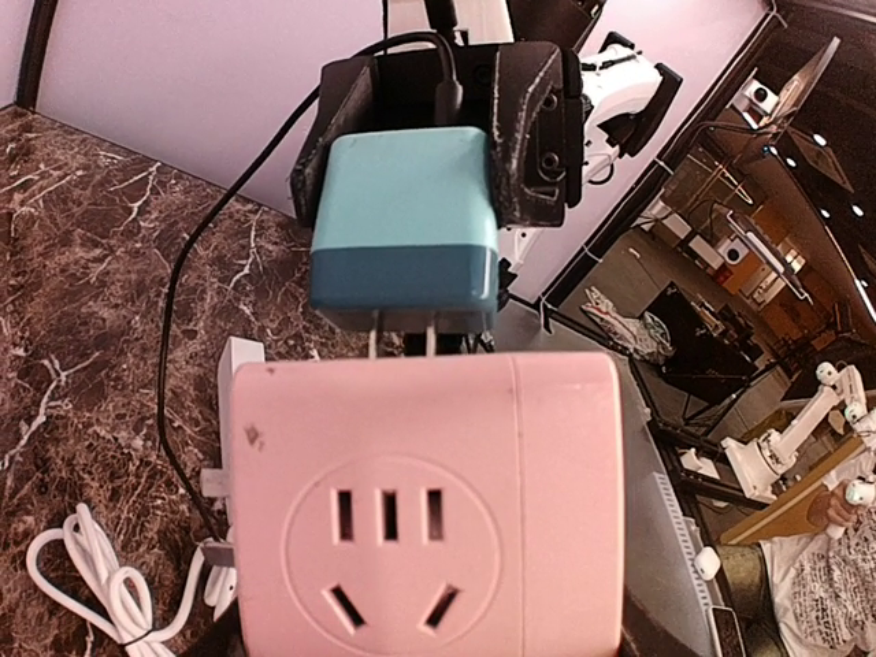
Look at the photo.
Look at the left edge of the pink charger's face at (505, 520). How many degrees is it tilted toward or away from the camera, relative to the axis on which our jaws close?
0°

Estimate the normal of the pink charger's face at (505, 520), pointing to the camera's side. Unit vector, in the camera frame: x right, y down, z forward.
x=0.00, y=-0.24, z=-0.97

